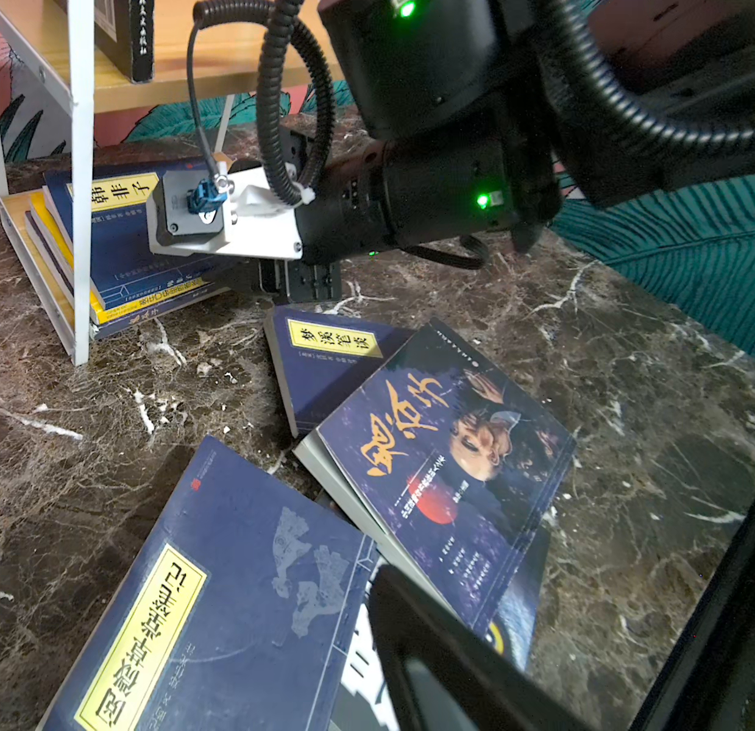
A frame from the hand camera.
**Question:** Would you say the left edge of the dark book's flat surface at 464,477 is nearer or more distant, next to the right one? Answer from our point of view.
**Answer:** Nearer.

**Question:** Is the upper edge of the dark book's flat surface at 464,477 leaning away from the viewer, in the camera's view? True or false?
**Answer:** True.

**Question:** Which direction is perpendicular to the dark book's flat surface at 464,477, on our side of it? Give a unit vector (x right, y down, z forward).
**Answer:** x=0.57, y=-0.52, z=-0.63

